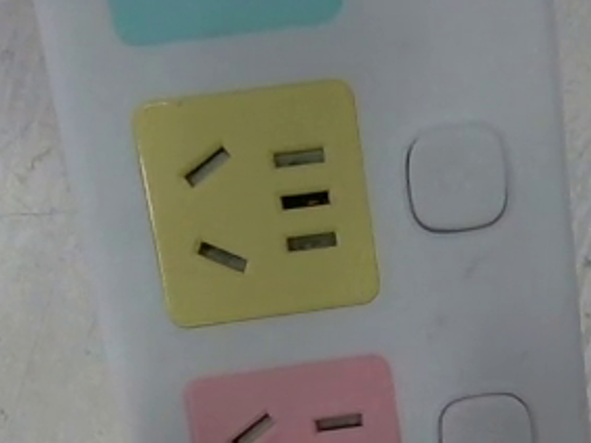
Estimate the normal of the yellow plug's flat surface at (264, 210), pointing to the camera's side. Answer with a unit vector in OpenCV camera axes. (-0.09, -0.10, -0.99)
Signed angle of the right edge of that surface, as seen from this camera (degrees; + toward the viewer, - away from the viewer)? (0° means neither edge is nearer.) 8
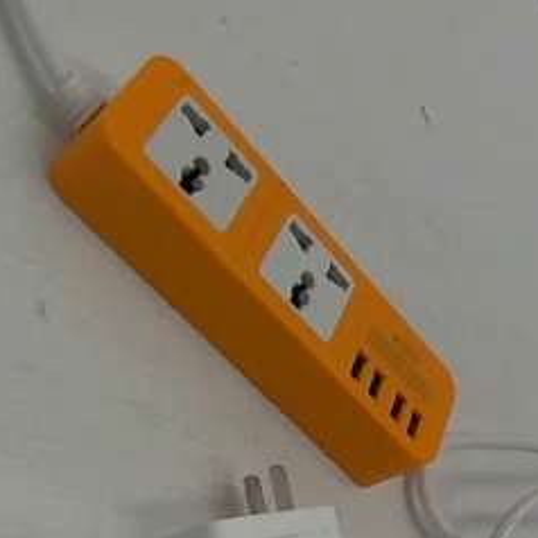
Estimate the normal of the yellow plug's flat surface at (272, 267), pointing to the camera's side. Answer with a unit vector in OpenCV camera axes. (0.65, -0.38, -0.66)
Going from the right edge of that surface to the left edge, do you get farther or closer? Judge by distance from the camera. closer
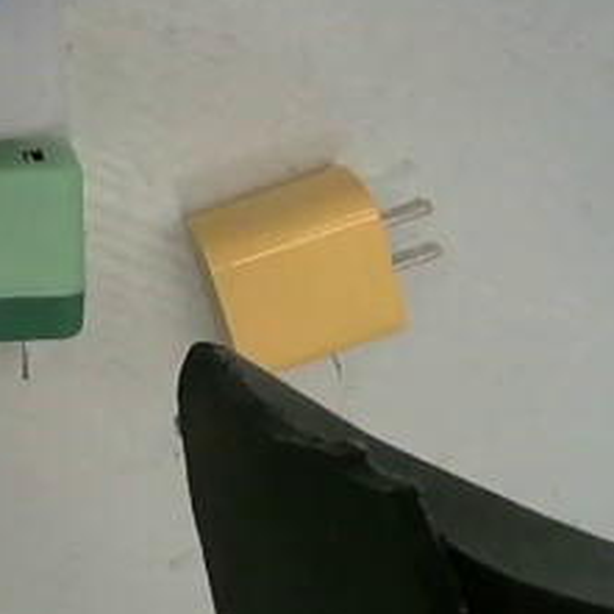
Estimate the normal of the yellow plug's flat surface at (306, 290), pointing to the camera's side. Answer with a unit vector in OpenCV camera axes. (0.30, 0.35, -0.89)
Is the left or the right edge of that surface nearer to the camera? the left edge
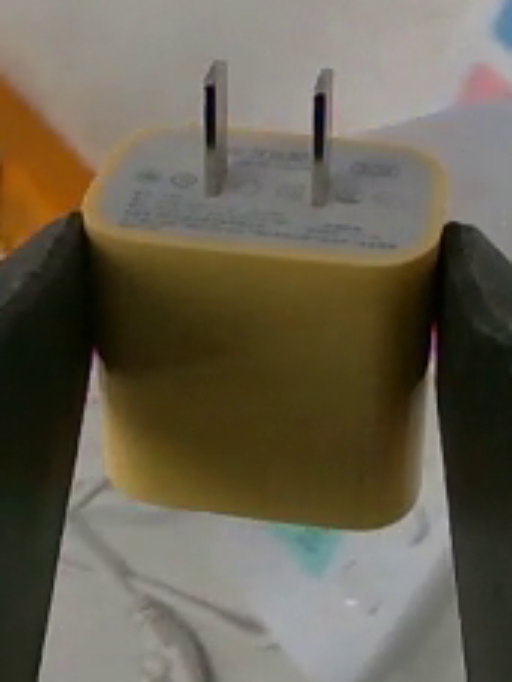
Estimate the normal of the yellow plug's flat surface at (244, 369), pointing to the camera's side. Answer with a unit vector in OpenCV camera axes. (-0.22, 0.62, -0.75)
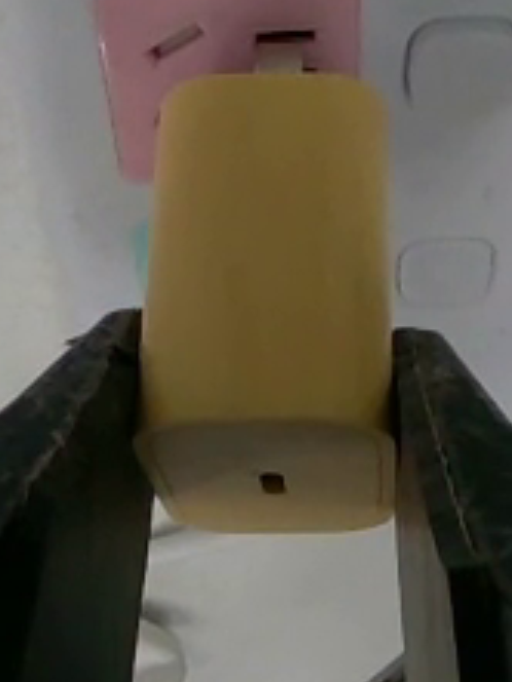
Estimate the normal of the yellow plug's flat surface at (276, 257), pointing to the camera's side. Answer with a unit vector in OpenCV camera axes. (0.00, -0.42, -0.91)
